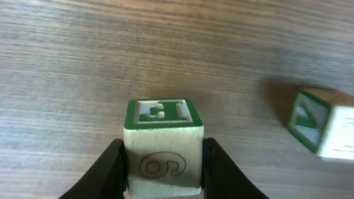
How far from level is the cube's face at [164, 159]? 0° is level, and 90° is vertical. 2 deg
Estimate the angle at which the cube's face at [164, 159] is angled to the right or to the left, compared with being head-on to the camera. to the right by 4 deg
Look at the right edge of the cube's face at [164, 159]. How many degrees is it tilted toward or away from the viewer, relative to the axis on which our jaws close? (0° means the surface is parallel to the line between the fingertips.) away from the viewer by 4 deg
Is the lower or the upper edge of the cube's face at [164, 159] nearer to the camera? the upper edge
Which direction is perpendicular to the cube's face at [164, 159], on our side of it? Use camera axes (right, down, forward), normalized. x=0.11, y=0.33, z=-0.94
